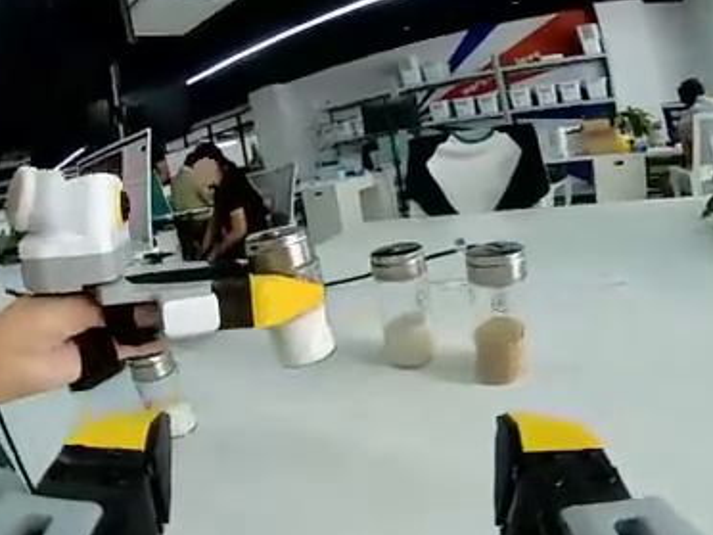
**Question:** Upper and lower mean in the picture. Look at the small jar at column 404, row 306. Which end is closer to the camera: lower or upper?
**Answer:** upper

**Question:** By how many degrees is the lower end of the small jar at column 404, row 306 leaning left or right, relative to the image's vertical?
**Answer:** 6° right

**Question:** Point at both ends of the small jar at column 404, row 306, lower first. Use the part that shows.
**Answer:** column 410, row 368 and column 398, row 244

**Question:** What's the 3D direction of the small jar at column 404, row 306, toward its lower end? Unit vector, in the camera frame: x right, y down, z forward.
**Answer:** [0.13, 0.96, 0.25]

